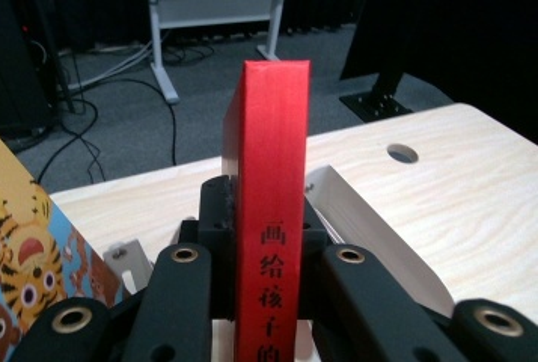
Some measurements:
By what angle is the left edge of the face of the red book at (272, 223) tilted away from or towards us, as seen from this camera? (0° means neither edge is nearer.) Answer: Towards by 10 degrees.
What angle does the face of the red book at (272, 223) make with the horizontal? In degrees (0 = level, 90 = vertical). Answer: 53 degrees.
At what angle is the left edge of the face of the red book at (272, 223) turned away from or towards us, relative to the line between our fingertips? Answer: Towards by 1 degree.
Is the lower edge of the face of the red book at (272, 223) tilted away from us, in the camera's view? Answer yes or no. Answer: Yes.
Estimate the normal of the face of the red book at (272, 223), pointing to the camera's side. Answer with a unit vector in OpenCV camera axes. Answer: (0.16, 0.15, -0.97)
